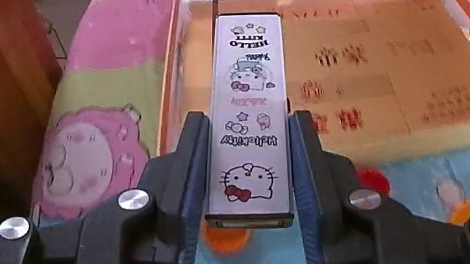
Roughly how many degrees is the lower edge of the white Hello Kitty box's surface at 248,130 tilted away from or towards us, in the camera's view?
towards us by 26°

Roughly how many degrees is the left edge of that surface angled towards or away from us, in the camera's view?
0°

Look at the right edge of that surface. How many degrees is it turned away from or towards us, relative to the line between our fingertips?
0°

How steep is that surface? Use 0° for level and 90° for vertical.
12°

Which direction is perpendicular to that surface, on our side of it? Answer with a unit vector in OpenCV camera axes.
(-0.03, -0.43, -0.90)

